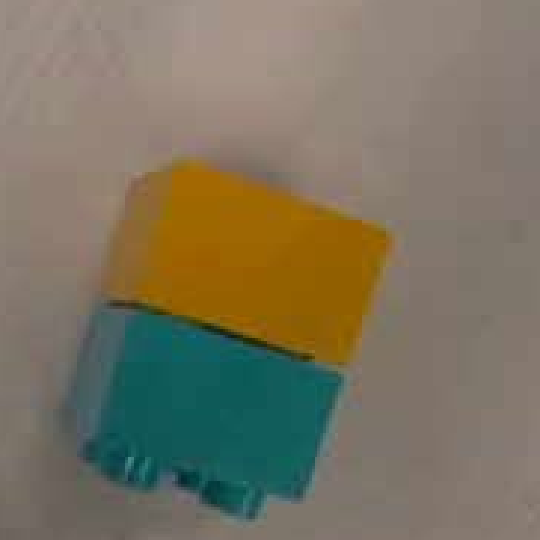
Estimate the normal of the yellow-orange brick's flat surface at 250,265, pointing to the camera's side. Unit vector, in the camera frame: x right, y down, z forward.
[0.29, 0.01, -0.96]

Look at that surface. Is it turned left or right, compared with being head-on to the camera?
Right

